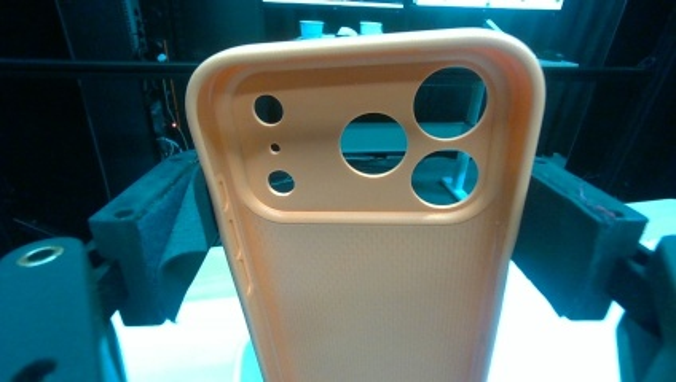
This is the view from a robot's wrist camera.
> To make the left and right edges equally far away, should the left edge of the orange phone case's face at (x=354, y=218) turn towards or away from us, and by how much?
turn it 4° towards us
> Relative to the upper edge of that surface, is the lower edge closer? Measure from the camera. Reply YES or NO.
NO
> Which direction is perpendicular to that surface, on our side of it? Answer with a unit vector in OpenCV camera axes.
(-0.11, 0.37, -0.92)
